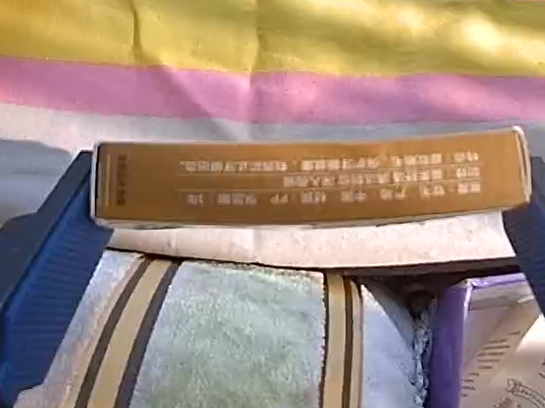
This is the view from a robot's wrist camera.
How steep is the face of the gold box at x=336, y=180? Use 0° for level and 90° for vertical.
10°
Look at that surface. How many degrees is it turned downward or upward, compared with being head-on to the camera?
upward by 11°
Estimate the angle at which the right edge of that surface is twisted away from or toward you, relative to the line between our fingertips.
0°
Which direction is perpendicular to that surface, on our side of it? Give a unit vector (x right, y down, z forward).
x=-0.06, y=-0.15, z=-0.99
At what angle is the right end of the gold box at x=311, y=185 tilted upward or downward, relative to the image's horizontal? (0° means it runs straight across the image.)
upward by 3°
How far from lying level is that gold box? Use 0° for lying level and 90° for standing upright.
6°
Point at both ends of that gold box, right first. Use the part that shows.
x=531, y=165 and x=89, y=187
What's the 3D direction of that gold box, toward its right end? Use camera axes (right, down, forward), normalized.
x=1.00, y=-0.04, z=-0.05
